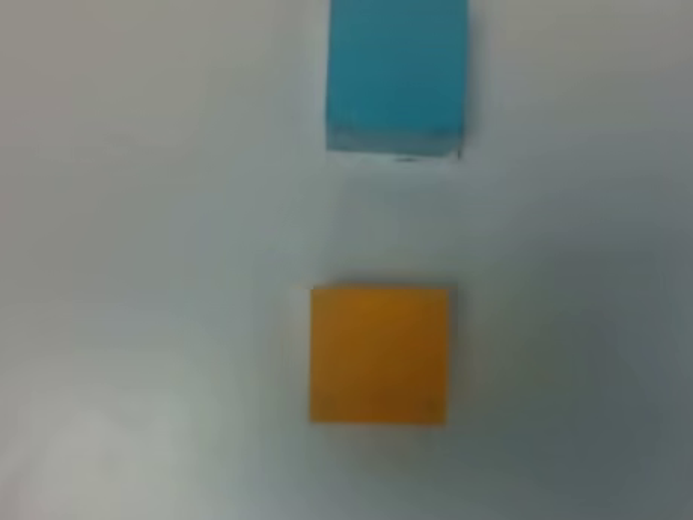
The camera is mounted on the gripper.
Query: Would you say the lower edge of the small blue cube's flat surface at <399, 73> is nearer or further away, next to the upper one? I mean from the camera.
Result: nearer
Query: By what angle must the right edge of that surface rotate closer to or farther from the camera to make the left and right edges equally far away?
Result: turn it 7° closer to the camera
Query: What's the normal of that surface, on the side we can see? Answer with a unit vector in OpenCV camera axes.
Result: x=0.06, y=-0.14, z=-0.99
